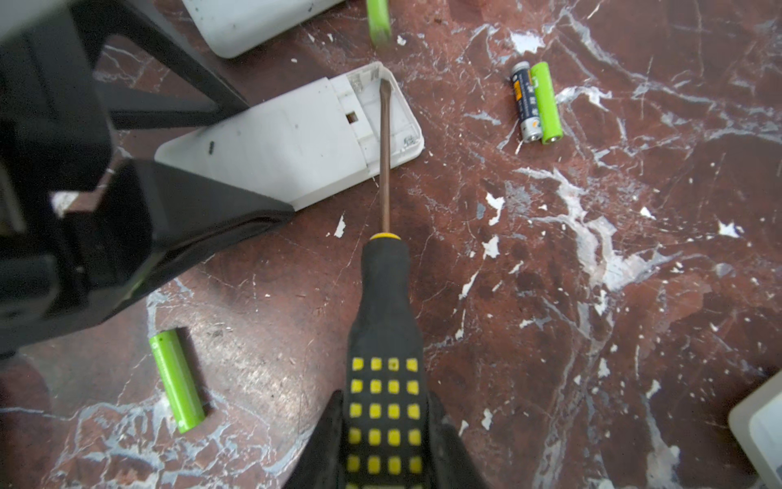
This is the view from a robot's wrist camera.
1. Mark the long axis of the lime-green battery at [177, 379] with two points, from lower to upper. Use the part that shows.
[194, 427] and [161, 332]
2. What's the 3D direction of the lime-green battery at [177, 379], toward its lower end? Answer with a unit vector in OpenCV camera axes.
x=0.43, y=0.90, z=-0.09
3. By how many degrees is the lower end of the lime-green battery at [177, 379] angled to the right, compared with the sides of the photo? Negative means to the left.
19
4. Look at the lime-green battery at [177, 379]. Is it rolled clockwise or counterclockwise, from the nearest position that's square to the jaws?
CCW
